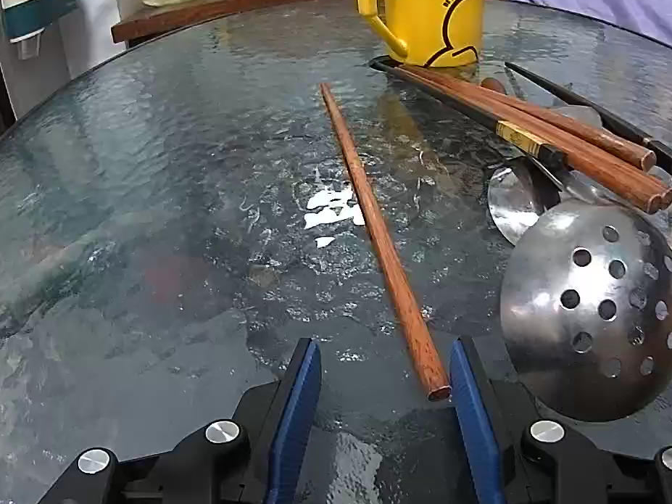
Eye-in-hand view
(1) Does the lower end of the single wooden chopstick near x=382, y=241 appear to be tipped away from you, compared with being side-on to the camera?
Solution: No.
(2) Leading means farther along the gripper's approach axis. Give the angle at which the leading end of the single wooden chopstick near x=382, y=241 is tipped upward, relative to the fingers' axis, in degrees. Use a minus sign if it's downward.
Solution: 24
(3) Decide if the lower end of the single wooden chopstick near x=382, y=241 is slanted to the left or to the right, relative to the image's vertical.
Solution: Right.
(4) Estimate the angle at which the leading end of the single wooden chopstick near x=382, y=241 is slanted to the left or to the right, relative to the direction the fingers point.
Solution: 15° left.
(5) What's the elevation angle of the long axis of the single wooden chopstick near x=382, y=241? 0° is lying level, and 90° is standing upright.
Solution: 0°.
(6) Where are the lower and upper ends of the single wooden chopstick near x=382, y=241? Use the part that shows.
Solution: x=440, y=400 and x=324, y=82
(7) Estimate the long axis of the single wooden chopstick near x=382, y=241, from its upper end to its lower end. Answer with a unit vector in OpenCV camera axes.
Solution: x=0.15, y=0.65, z=-0.74
